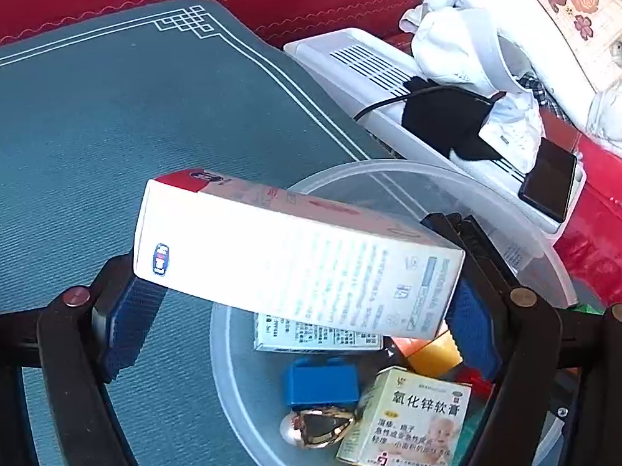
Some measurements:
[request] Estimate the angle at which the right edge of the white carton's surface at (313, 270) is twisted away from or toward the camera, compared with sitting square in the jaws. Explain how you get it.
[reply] Normal (right, down, forward): (0.04, 0.22, -0.98)
Line between the fingertips: (1.00, 0.00, 0.05)
Result: 1 deg toward the camera
